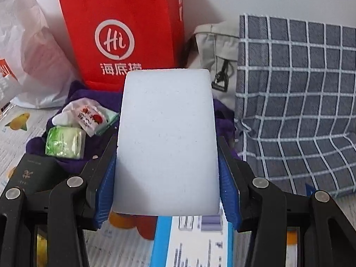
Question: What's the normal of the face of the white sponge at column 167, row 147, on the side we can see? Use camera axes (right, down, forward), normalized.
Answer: [-0.01, -0.31, -0.95]

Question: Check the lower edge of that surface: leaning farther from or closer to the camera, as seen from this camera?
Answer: closer

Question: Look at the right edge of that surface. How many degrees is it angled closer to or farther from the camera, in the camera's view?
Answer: 3° closer

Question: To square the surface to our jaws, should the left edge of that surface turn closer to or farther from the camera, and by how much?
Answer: turn it 3° closer to the camera

